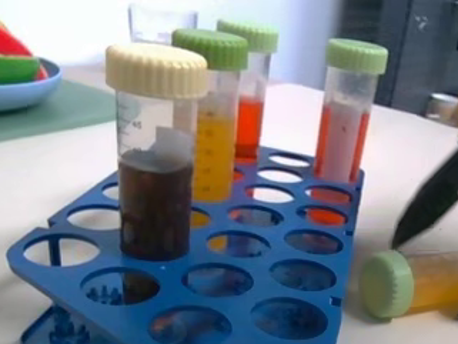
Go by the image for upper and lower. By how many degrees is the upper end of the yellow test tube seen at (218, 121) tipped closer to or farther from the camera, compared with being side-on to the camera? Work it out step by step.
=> Ends: upper (230, 33); lower (208, 202)
Axis, lower to upper (right, down, forward): [0.15, -0.90, -0.41]
Result: closer to the camera by 20°
